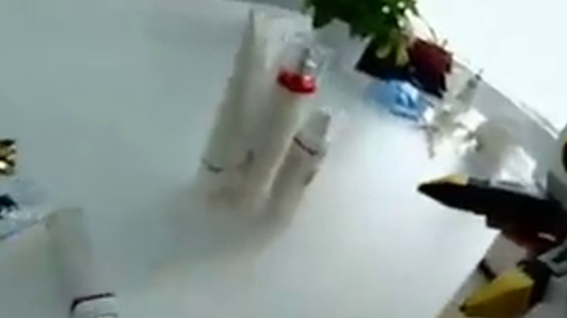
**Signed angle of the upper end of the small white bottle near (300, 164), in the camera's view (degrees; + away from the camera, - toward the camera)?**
-25

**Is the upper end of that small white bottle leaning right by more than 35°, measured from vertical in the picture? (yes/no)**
no

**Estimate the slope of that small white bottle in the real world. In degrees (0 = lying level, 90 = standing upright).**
88°

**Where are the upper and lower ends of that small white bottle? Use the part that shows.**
(325, 111) and (274, 217)

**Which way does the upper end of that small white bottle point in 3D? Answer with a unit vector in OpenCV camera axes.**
x=0.39, y=-0.82, z=-0.41

